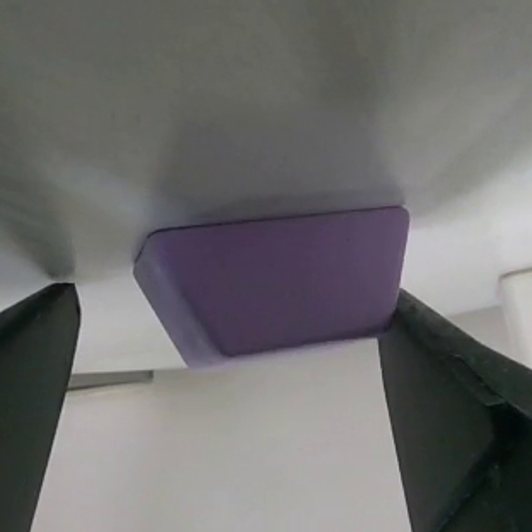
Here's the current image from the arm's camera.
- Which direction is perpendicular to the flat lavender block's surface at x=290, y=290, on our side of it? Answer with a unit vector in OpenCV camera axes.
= x=0.28, y=-0.08, z=-0.96
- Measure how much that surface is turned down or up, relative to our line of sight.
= 3° up.
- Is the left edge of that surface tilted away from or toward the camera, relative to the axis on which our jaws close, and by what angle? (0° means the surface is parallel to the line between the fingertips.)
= 15° toward.
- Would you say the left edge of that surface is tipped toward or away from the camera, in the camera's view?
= Toward.
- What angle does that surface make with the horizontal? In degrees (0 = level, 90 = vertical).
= 82°.
